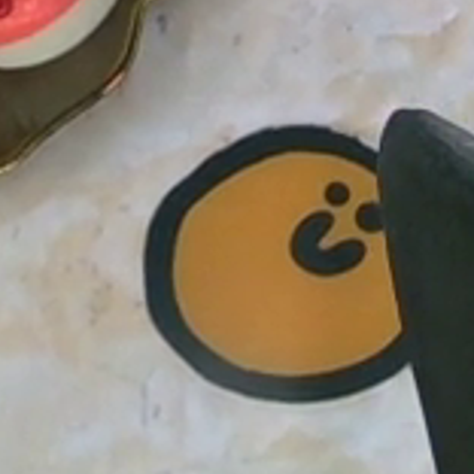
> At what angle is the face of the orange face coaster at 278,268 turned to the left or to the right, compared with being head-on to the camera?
Left by 6 degrees
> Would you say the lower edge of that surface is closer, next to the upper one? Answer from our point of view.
Yes
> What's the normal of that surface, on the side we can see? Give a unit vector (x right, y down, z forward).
[-0.12, -0.21, -0.97]
